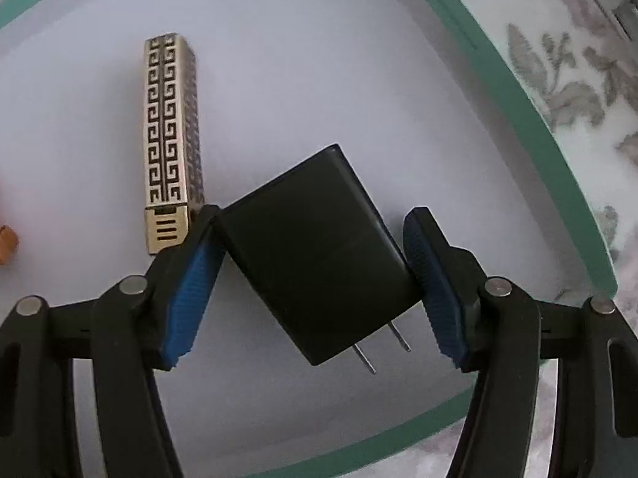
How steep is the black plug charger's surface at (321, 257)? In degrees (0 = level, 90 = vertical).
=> 6 deg.
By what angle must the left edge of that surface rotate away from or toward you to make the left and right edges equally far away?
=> Turn it toward me by 1 deg.
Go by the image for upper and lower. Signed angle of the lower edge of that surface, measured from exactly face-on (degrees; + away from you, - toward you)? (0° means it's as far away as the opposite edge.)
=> 7
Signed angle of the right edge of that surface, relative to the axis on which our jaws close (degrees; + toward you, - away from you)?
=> 2
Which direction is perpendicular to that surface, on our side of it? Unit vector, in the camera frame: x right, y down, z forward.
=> [-0.01, 0.07, -1.00]
